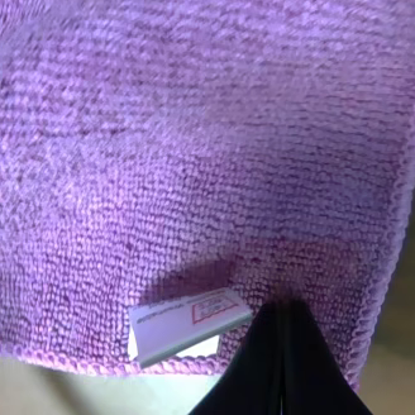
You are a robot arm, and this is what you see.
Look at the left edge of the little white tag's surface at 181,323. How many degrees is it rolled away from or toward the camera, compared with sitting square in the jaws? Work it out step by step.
Normal (right, down, forward): x=-0.28, y=-0.55, z=-0.78
Line between the fingertips: x=0.98, y=0.01, z=-0.18
Result: 8° away
